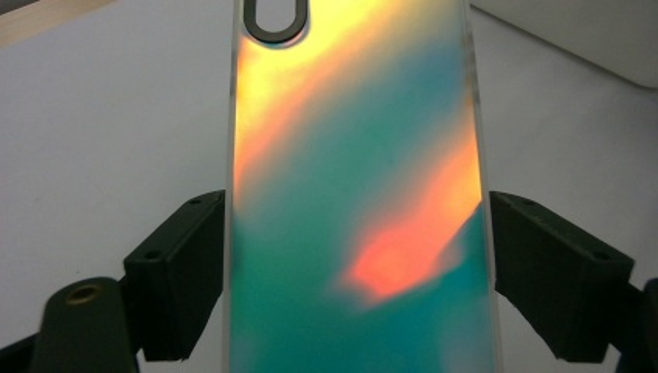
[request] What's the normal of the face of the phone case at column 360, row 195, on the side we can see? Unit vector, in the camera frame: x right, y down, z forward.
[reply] [0.06, -0.15, -0.99]
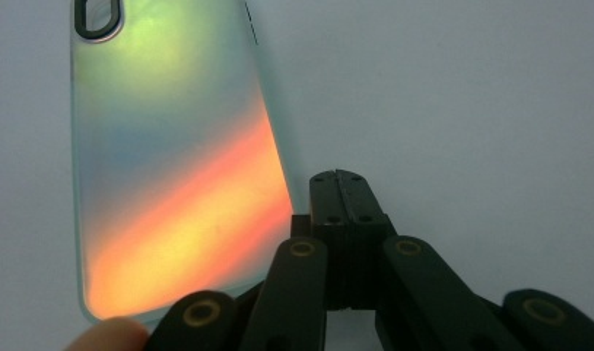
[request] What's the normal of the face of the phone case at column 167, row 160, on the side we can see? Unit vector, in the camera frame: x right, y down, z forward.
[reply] [-0.05, -0.31, -0.95]
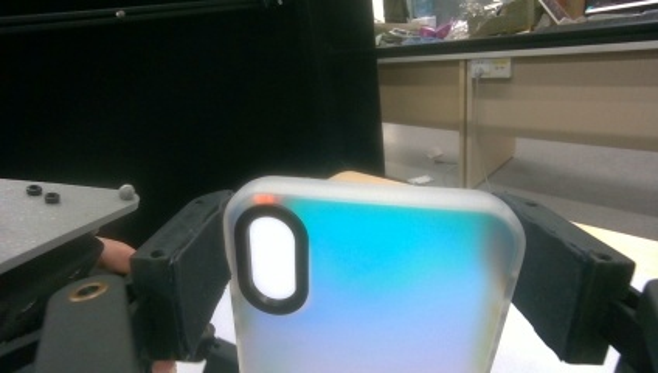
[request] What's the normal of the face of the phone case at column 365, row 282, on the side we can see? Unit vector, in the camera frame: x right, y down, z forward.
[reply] [-0.07, 0.30, -0.95]
